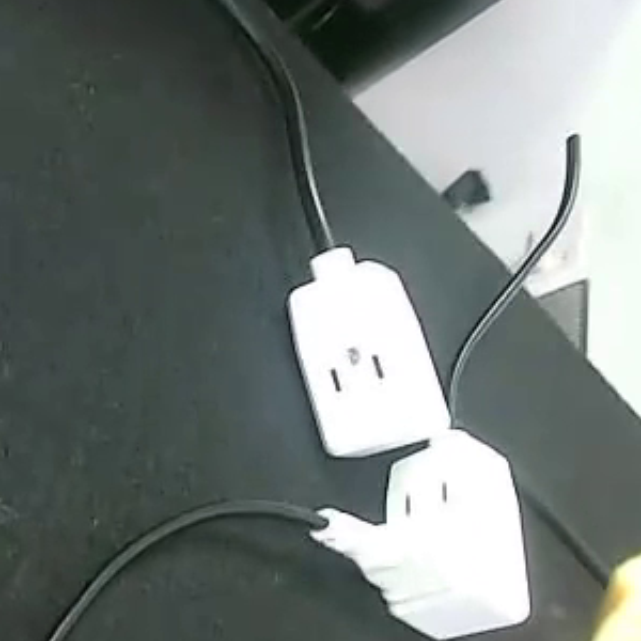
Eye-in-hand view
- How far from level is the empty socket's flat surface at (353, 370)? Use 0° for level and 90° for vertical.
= 63 degrees
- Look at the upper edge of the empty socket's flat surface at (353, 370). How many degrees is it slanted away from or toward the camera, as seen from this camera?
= Away from the camera by 10 degrees
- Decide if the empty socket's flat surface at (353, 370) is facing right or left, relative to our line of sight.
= Left
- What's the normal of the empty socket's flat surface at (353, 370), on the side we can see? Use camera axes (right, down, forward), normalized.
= (-0.18, -0.21, -0.96)
